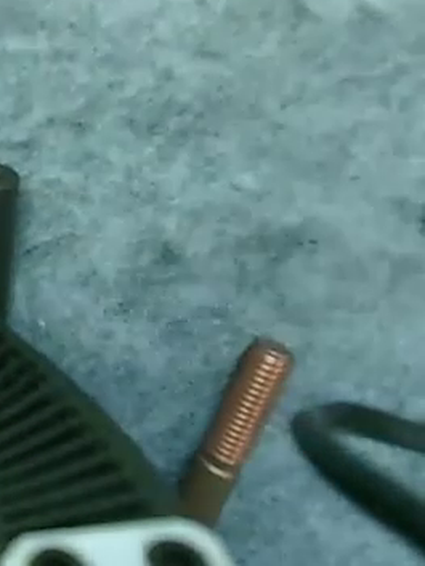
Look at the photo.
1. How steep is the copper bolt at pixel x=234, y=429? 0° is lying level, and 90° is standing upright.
5°
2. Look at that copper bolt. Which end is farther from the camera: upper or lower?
Lower
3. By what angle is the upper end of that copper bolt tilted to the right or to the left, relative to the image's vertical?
25° right
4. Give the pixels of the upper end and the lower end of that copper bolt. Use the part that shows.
x=276, y=341 and x=192, y=519
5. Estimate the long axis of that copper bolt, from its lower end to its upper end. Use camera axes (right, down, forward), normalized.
(0.38, -0.89, -0.25)
